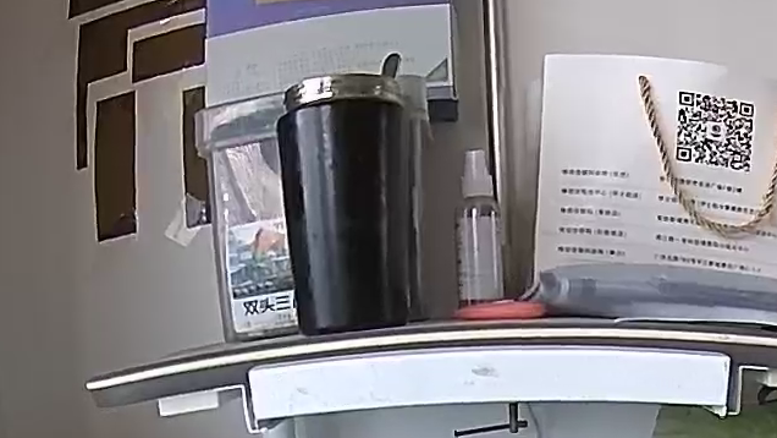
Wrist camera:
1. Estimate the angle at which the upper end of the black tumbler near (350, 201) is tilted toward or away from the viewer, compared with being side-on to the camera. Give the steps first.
Ends: upper (349, 74); lower (354, 330)
Axis, lower to upper (right, down, forward): (-0.04, -1.00, 0.09)
Result: Away from the viewer by 7°.
